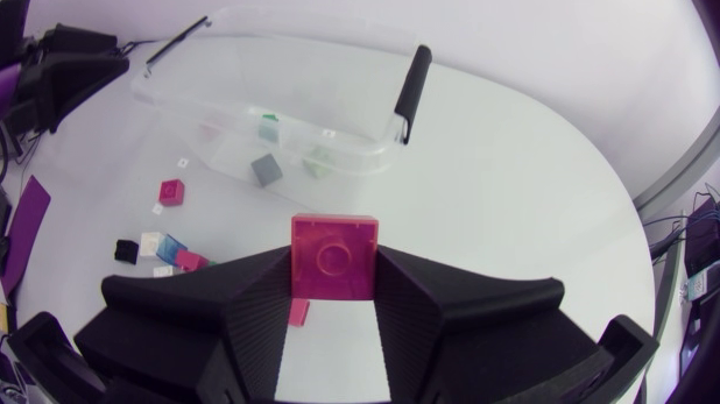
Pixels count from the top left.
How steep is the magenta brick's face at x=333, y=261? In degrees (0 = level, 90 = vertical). 29°
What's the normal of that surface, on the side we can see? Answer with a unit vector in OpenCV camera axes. (0.10, 0.04, -0.99)
